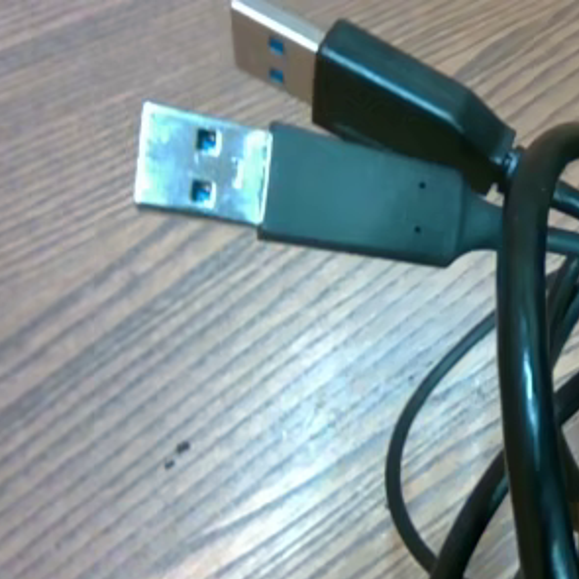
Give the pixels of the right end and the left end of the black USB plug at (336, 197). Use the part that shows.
(499, 232) and (137, 155)
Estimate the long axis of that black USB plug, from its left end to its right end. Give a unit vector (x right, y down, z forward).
x=0.98, y=0.12, z=0.14
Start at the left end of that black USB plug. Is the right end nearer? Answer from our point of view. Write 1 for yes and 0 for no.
0
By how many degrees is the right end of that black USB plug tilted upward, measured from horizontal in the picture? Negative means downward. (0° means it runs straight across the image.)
-12
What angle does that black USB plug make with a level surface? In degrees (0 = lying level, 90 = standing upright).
20 degrees.
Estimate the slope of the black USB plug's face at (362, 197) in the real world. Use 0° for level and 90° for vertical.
35 degrees.
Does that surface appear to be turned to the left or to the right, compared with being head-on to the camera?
Right.
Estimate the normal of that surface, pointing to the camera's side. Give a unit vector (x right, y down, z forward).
x=0.15, y=0.15, z=-0.98
